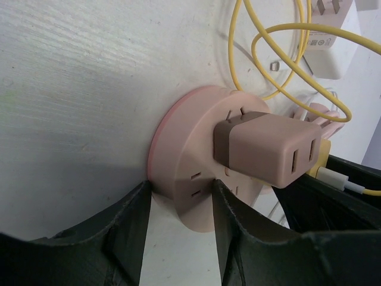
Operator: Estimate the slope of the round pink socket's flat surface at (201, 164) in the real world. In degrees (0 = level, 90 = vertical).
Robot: 2°
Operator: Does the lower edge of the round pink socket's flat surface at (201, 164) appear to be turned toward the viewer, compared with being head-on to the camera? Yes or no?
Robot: No
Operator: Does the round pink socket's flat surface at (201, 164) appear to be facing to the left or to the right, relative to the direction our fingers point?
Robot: To the right
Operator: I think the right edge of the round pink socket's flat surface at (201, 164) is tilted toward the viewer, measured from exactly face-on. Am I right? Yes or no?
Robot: No
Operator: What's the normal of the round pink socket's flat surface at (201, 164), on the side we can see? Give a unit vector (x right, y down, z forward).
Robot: (0.62, 0.32, -0.72)
